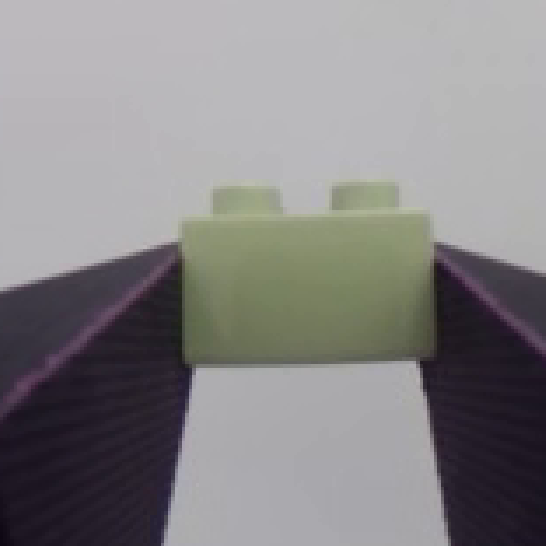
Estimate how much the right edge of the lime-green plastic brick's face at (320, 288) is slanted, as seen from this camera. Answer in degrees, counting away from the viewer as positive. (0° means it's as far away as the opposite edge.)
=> -3
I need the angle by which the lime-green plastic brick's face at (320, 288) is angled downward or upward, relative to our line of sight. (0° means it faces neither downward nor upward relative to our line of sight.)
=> 12° downward
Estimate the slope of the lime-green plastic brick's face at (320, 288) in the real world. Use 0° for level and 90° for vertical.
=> 17°
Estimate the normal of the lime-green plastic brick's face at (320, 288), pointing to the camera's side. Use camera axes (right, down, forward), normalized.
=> [-0.12, 0.18, -0.98]
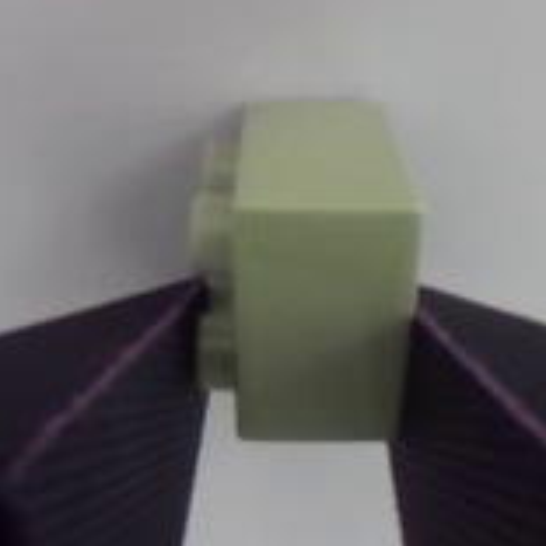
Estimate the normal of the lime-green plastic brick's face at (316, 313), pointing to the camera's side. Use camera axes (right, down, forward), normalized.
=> [-0.02, 0.52, -0.86]
